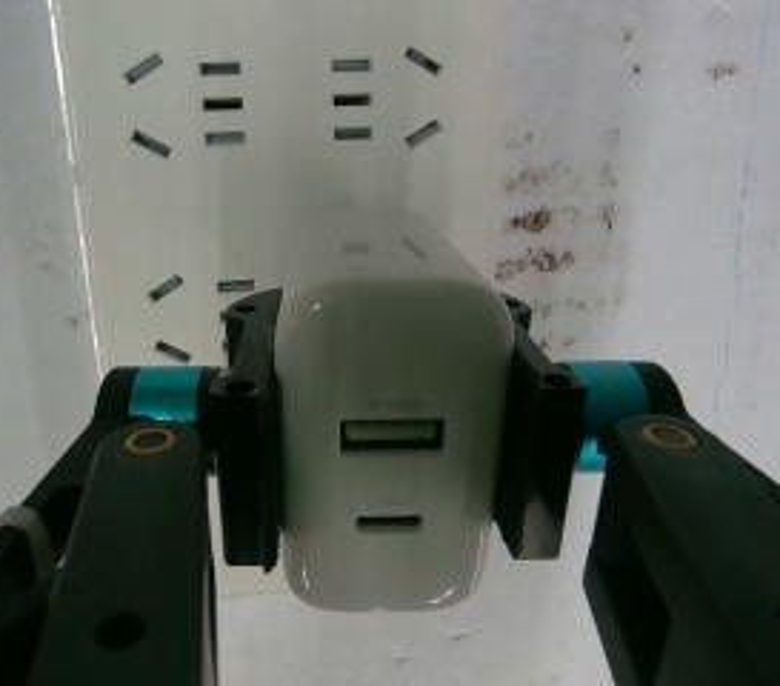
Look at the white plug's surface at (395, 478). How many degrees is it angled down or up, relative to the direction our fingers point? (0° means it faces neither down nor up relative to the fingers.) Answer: down by 2°
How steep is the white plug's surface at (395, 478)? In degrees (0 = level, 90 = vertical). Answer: 6°
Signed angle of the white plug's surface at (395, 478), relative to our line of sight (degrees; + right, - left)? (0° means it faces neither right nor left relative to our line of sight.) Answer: 11
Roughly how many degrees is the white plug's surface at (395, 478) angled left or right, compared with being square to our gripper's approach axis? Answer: right by 2°
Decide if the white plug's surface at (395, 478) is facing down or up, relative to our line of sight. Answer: down
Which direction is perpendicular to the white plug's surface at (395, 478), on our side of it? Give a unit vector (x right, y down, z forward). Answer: [0.16, 0.34, -0.93]
